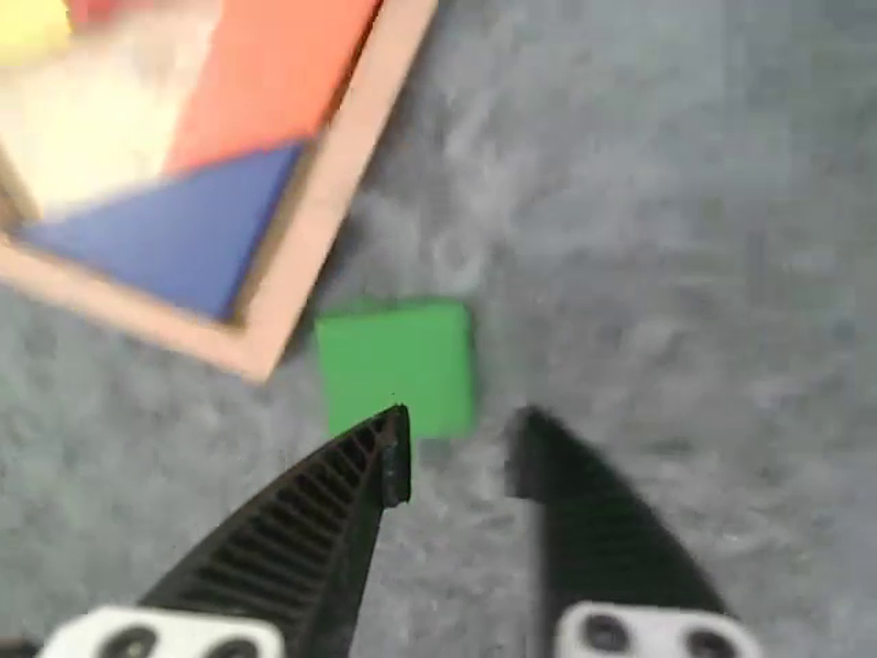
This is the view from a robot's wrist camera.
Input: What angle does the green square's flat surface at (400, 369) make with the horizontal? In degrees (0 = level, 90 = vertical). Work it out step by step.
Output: Normal (right, down, forward): [0.12, 0.34, -0.93]
Up: [0.03, 0.34, -0.94]
Result: 5 deg
